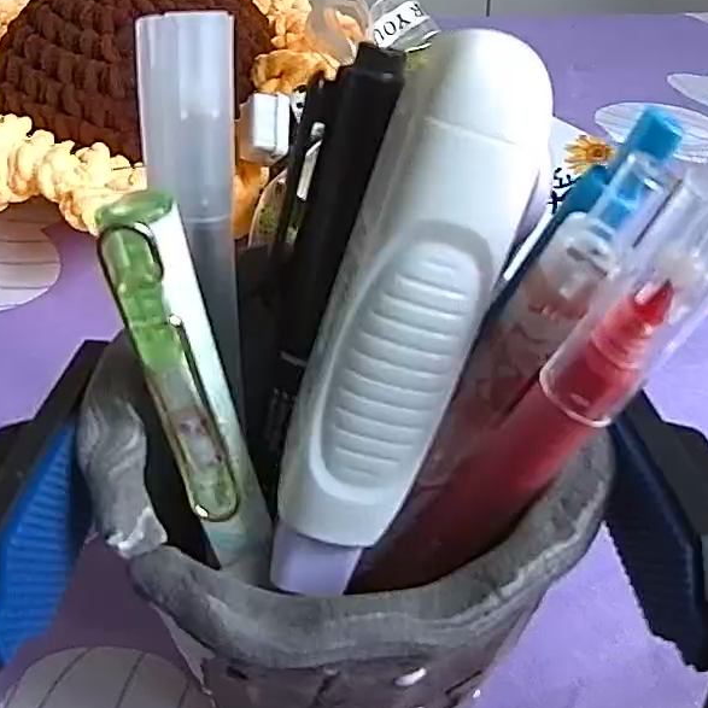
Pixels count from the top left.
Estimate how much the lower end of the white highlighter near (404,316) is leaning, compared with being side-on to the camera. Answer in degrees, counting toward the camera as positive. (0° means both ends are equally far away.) -20
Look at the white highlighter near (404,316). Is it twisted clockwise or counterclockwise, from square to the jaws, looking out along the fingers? clockwise
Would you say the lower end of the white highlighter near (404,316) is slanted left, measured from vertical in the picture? yes
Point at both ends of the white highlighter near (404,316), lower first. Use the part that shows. (298,595) and (500,32)
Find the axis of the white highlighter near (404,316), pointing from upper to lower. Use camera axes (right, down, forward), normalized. x=-0.31, y=0.88, z=0.36
